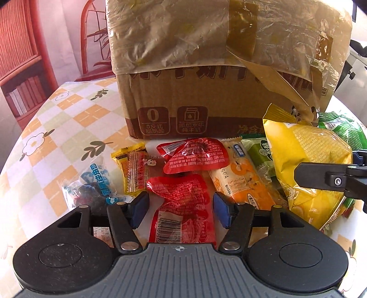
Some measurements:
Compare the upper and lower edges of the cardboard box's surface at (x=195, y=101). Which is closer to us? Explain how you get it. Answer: Normal (right, down, forward): [0.05, 0.73, -0.68]
Result: Upper
